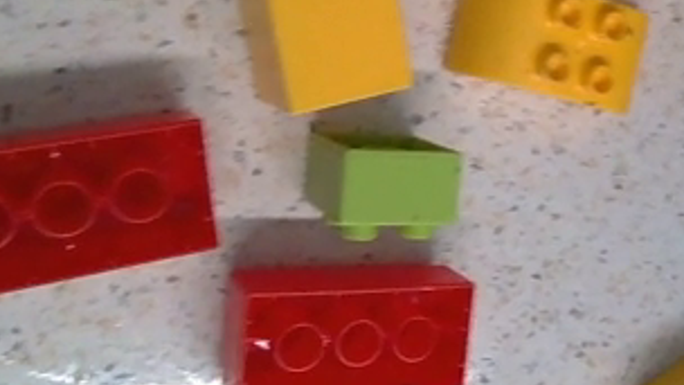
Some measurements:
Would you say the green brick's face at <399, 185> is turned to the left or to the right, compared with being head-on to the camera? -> right
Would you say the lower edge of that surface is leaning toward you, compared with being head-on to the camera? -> no
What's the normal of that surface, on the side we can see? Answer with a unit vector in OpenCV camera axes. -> [0.30, 0.21, -0.93]
